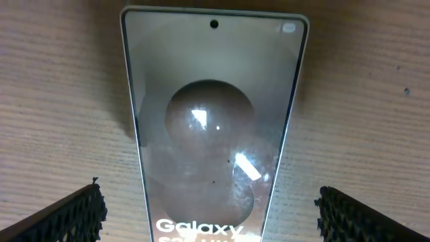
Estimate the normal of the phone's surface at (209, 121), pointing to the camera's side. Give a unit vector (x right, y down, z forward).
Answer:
x=0.00, y=0.46, z=-0.89
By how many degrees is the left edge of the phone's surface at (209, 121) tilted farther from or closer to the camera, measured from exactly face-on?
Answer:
2° farther
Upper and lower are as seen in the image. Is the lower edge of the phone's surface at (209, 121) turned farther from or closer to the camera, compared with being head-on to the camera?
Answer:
Farther
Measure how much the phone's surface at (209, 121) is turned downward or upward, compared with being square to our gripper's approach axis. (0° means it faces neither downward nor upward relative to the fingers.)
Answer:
1° down
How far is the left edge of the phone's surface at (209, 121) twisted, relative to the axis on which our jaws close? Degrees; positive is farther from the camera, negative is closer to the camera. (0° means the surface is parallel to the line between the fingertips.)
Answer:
0
